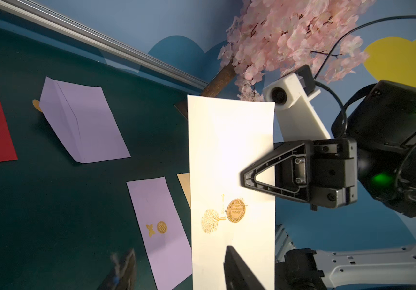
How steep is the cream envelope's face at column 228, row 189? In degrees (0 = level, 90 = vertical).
40°.

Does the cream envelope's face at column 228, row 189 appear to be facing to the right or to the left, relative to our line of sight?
To the right.

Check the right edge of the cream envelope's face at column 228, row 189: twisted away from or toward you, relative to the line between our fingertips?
Away from me.

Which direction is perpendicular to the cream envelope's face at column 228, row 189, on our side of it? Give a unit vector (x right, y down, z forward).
(0.47, -0.05, -0.88)

